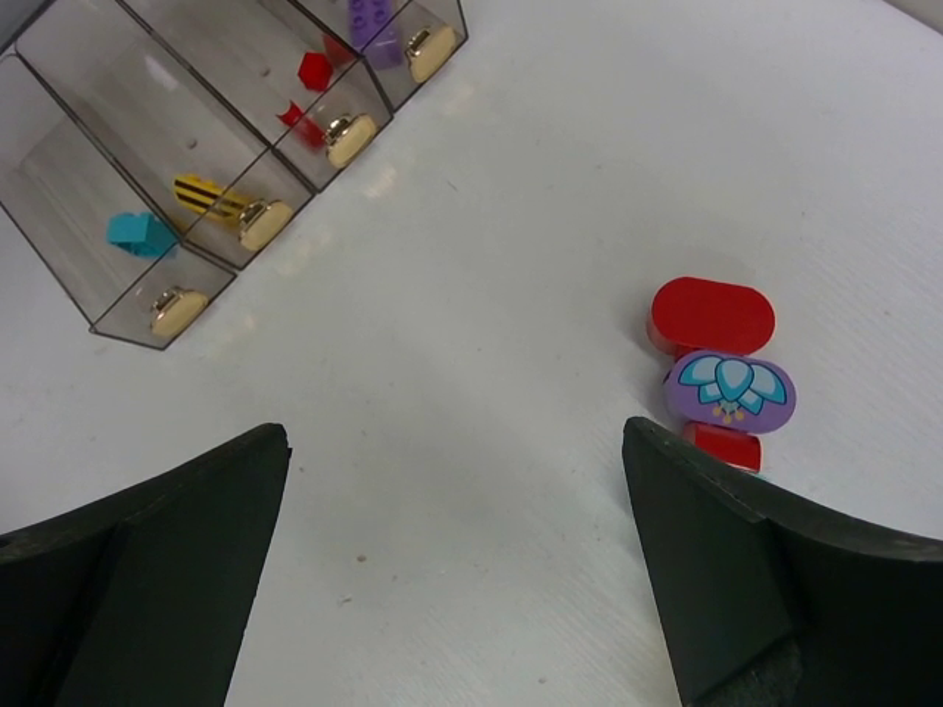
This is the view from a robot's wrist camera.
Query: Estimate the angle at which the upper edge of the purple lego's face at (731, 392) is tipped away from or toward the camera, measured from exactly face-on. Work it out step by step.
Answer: Normal (right, down, forward): x=-0.19, y=-0.18, z=-0.96
Result: Away by 7°.
